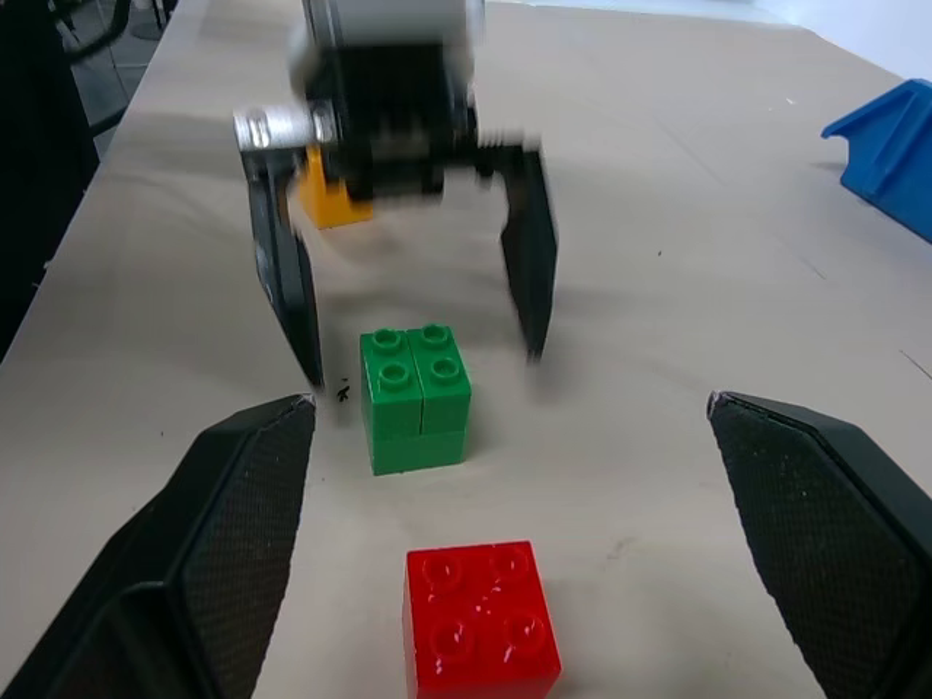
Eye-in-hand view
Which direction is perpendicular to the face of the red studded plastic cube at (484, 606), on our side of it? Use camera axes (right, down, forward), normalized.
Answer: x=0.13, y=-0.69, z=-0.71
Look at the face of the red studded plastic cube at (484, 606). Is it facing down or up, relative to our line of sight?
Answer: up
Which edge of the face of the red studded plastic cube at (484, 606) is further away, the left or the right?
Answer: right
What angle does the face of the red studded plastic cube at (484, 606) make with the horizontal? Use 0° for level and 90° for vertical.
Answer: 2 degrees
